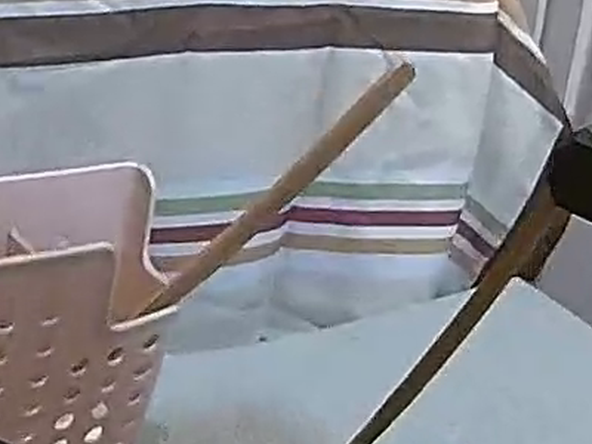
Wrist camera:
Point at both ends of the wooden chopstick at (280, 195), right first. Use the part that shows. (409, 63) and (141, 318)
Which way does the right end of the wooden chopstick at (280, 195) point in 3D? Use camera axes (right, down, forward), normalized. (0.74, -0.65, -0.16)
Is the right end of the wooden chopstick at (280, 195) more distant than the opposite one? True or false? False
